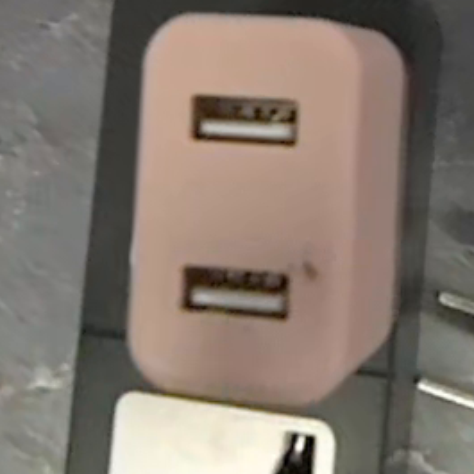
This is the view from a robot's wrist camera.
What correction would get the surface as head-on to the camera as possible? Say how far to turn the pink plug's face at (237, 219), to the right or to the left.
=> turn it right by 15°
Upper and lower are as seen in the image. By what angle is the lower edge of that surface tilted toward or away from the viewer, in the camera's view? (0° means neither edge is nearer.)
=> away by 4°
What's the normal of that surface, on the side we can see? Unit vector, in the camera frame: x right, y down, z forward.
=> (-0.26, 0.08, -0.96)
